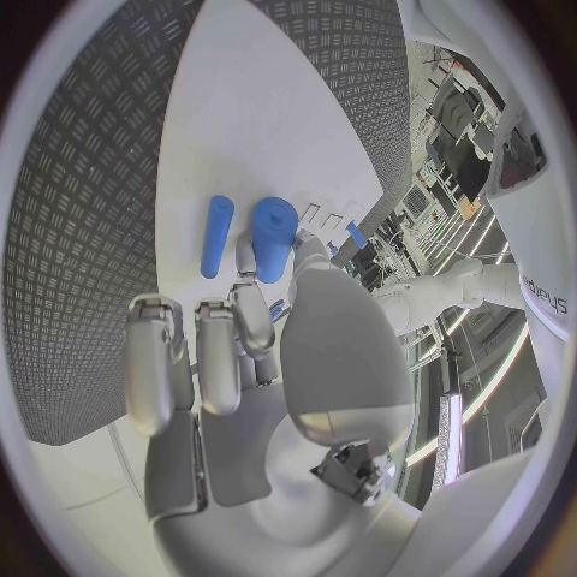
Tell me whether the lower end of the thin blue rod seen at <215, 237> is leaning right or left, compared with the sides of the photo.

Left

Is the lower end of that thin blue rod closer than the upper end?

No

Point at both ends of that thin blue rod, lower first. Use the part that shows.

<207, 278> and <225, 196>

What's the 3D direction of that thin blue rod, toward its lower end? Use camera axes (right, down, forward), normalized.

x=-0.49, y=0.61, z=0.62

